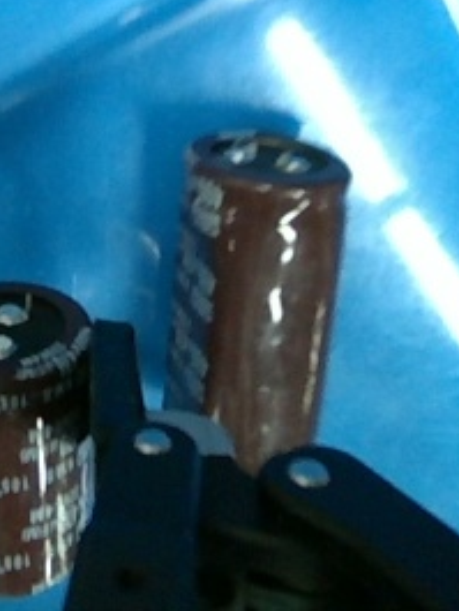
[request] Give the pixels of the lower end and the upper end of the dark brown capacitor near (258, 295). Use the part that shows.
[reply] (241, 469) and (273, 134)
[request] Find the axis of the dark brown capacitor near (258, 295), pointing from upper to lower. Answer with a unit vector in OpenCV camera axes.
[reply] (-0.10, 0.89, 0.45)
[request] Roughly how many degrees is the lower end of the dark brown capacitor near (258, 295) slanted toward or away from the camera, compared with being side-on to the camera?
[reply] Away from the camera by 27°
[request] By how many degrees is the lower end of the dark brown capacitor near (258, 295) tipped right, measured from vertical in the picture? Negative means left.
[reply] -5
